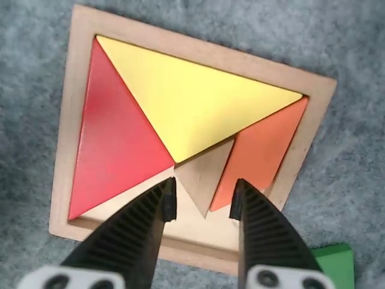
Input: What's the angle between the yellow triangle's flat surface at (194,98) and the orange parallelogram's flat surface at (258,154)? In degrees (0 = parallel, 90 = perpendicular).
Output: 0°
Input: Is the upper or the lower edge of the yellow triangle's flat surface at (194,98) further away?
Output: lower
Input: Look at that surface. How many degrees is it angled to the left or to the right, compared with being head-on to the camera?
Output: 0°
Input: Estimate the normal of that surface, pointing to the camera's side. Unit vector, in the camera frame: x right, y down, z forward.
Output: (0.00, 0.35, -0.94)
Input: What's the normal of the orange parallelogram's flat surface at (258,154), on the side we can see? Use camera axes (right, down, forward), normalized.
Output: (0.00, 0.35, -0.94)
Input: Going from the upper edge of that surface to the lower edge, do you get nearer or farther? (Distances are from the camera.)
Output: farther
